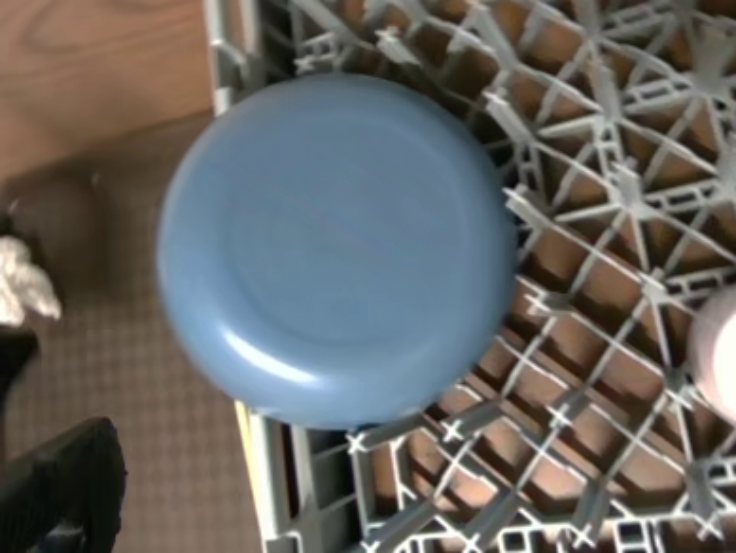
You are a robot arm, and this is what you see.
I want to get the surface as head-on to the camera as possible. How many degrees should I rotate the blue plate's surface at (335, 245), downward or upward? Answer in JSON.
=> {"turn": "down", "degrees": 11}
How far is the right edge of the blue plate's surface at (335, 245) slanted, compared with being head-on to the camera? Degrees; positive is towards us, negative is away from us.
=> 4
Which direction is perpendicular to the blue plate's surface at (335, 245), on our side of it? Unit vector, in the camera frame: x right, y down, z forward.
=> x=-0.01, y=-0.13, z=-0.99
